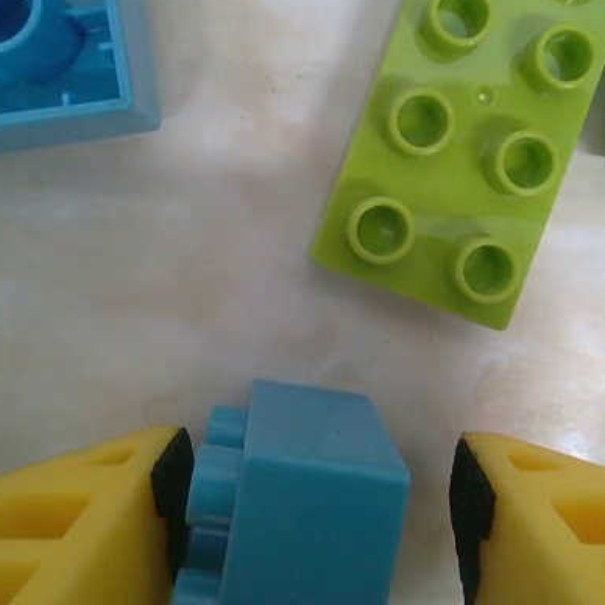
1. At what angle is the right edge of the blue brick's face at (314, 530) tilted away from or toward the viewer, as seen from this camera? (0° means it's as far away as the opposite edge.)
0 degrees
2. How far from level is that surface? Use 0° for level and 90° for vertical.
3 degrees
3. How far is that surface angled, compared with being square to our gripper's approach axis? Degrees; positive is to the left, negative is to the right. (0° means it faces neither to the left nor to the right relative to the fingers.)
-1
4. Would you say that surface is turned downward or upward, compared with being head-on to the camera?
down
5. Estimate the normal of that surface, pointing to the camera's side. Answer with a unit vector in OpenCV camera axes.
x=-0.01, y=0.15, z=-0.99
